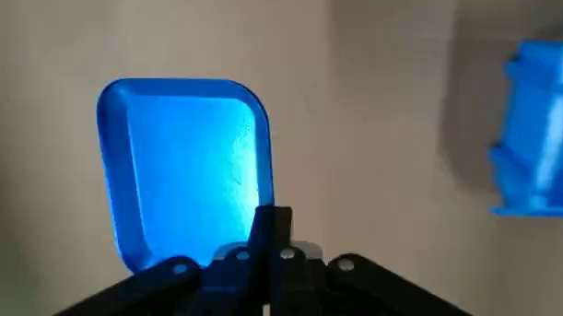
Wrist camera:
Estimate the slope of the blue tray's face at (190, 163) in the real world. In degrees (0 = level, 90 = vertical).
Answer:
8°
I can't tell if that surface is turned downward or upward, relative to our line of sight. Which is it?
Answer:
Down
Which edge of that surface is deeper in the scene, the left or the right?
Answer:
Left
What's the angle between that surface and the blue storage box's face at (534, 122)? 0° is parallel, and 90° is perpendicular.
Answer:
89°
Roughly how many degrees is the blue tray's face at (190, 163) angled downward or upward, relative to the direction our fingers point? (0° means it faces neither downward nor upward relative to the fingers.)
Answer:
6° down
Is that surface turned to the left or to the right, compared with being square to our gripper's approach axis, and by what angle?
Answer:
10° left
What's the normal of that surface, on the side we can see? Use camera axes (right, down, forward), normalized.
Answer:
(-0.22, 0.38, -0.90)
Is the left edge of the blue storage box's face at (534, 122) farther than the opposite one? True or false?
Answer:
True
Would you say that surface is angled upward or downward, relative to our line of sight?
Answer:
Up
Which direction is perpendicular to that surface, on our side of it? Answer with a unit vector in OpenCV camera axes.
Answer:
(-0.97, -0.11, 0.21)
